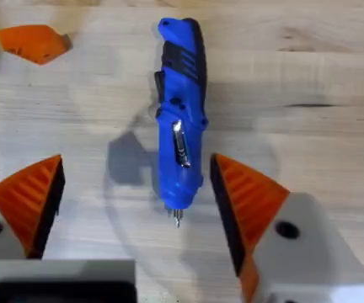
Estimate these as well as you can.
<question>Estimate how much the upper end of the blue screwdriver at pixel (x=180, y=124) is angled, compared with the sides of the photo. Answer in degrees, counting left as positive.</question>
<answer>-1</answer>
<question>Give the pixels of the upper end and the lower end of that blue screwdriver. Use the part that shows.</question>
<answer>(x=183, y=17) and (x=178, y=226)</answer>
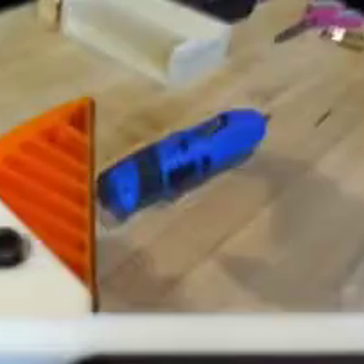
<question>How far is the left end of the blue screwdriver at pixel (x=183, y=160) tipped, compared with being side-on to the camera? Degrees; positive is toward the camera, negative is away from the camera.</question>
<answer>40</answer>
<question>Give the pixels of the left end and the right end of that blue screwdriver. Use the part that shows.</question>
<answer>(x=100, y=202) and (x=267, y=117)</answer>
